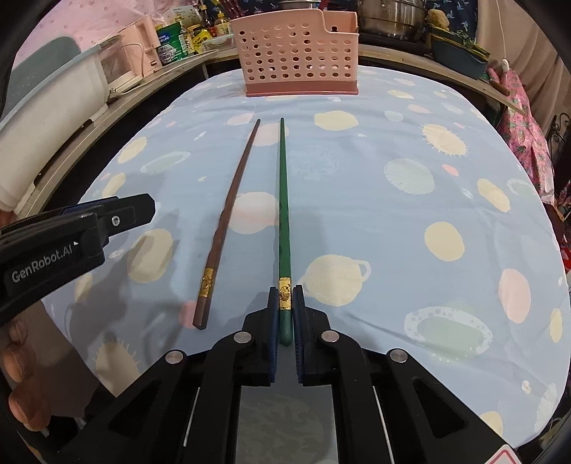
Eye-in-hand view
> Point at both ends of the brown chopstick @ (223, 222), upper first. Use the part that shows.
(259, 119) and (198, 329)
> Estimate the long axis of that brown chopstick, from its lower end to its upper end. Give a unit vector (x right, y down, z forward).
x=0.08, y=-0.82, z=0.57
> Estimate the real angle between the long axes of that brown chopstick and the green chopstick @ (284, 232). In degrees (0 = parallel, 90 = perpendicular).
6 degrees
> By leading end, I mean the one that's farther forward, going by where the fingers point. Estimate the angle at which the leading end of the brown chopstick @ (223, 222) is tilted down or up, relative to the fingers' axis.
43 degrees up
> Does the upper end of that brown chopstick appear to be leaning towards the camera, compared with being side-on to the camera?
nope
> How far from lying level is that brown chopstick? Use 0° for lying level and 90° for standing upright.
1 degree
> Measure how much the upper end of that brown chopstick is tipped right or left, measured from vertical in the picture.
16 degrees right
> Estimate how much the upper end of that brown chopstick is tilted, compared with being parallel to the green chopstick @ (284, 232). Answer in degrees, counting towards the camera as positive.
3
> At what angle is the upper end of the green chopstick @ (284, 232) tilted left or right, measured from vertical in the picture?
1 degree left
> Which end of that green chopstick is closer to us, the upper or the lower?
the lower end
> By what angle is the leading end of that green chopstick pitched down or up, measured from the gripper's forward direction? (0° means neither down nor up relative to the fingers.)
41 degrees up
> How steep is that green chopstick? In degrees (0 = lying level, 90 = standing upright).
1 degree
